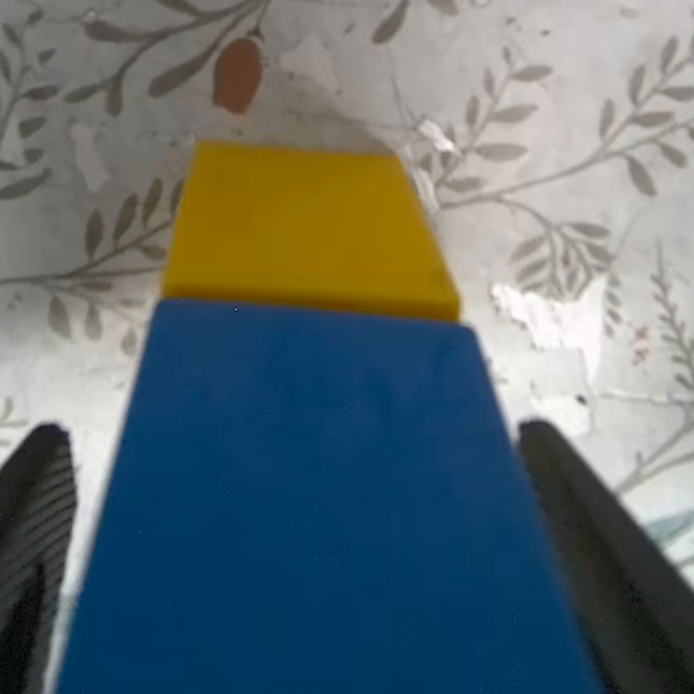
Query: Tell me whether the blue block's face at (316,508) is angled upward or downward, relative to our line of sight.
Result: up
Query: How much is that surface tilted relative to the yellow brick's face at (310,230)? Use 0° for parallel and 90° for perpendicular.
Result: 6 degrees
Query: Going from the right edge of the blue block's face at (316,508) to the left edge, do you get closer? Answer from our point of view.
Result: yes
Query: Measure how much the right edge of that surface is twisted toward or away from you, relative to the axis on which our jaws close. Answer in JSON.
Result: {"direction": "away", "degrees": 6}
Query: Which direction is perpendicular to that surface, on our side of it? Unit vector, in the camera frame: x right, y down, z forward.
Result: (0.13, -0.76, -0.63)
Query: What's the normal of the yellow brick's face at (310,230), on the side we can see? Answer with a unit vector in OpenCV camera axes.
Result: (0.11, -0.82, -0.56)
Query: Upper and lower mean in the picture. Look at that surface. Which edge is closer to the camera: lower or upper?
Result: lower
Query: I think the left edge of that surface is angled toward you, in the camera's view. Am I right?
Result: yes
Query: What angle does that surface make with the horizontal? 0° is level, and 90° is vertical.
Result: 90 degrees
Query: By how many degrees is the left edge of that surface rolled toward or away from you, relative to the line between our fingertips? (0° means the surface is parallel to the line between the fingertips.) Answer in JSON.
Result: {"direction": "toward", "degrees": 5}
